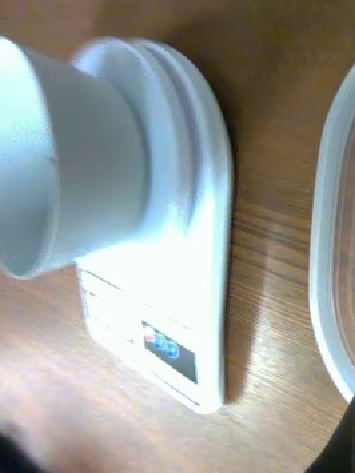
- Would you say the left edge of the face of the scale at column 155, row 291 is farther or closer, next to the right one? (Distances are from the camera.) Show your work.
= Normal (right, down, forward): [-0.86, 0.23, -0.47]
Result: Farther
